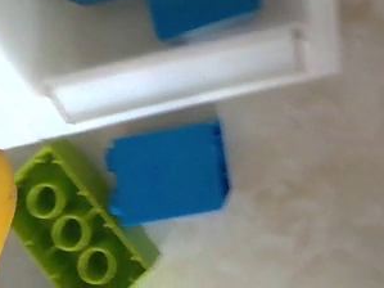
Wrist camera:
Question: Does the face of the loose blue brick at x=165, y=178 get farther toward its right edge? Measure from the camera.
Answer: no

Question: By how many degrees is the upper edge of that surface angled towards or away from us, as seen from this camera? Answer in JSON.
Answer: {"direction": "towards", "degrees": 8}

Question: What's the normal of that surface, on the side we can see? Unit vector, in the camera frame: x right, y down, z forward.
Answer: (-0.17, 0.08, -0.98)

